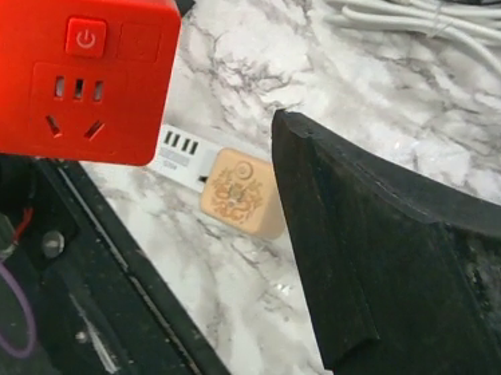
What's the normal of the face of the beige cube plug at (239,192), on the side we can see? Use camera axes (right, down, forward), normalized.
x=-0.34, y=-0.12, z=-0.93
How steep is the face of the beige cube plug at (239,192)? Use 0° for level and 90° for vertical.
1°
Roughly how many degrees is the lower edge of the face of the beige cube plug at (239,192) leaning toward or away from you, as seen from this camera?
toward me by 7°
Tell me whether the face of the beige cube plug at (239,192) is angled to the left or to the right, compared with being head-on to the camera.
to the left
